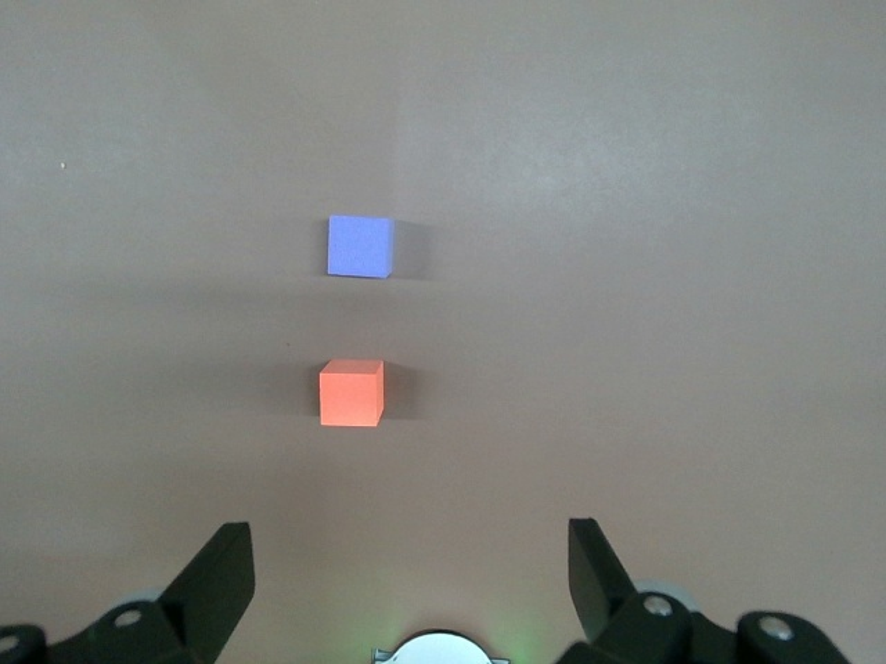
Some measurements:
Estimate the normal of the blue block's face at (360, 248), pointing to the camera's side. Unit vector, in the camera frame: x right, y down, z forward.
x=-0.05, y=0.24, z=-0.97

